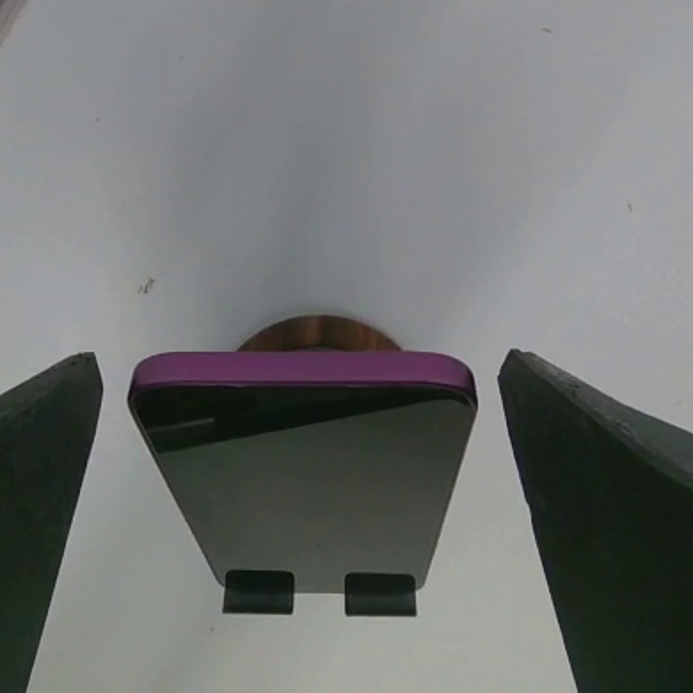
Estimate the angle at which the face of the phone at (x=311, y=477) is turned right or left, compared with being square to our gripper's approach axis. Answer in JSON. {"direction": "left", "degrees": 2}
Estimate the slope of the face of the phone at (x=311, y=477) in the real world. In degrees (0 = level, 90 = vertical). 48 degrees
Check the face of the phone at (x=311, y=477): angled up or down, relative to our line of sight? Down
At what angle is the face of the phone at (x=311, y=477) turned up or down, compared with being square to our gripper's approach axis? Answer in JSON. {"direction": "down", "degrees": 1}
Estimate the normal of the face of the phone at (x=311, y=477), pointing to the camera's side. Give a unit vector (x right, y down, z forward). [0.01, 0.85, -0.53]
